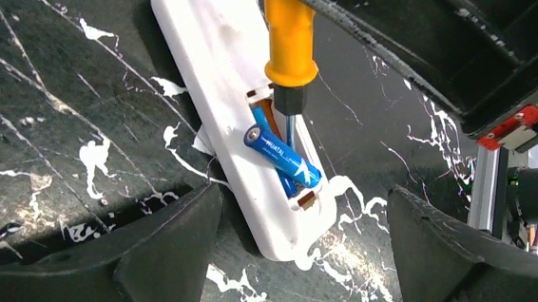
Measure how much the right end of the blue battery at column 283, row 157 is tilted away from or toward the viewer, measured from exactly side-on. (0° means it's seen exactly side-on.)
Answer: 21° away.
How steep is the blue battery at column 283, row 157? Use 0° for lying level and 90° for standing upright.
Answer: 8°.
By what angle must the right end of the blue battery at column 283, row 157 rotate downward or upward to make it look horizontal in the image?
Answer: Turn it 38° up.
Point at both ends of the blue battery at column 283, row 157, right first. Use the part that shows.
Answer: column 317, row 183 and column 248, row 129
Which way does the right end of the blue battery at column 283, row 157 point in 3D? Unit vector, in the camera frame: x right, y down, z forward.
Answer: x=0.75, y=0.58, z=0.32
